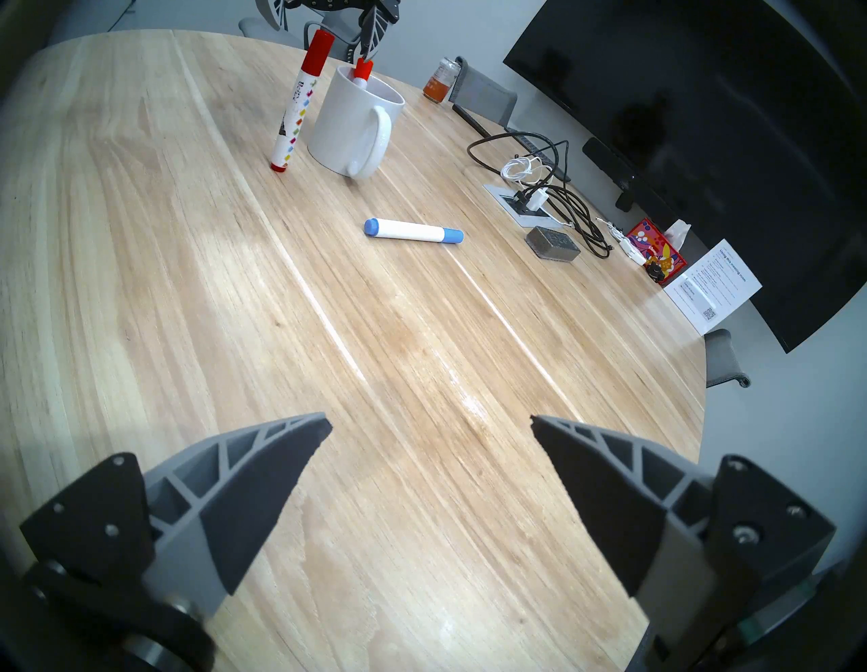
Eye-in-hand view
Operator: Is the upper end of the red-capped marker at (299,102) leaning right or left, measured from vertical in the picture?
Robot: Right.
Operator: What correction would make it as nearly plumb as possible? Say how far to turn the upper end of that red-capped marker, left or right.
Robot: 0 deg.
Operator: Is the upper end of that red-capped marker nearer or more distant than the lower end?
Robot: Nearer.
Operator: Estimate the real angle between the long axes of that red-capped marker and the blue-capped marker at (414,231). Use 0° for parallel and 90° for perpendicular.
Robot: 88 deg.
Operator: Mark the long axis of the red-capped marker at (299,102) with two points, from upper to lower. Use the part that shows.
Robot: (327,31) and (277,171)
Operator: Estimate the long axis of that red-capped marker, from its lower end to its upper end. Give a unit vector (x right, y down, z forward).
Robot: [0.50, -0.62, -0.60]
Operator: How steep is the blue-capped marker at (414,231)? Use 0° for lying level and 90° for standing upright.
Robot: 0 deg.
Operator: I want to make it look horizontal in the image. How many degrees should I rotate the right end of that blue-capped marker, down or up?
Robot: Turn it up by 7 deg.
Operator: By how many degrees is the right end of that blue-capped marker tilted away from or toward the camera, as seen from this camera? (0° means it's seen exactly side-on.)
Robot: Away by 42 deg.
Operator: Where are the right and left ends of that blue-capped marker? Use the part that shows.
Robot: (463,237) and (364,226)
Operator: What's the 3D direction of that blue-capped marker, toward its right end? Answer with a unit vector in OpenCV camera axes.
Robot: [0.72, -0.12, 0.69]
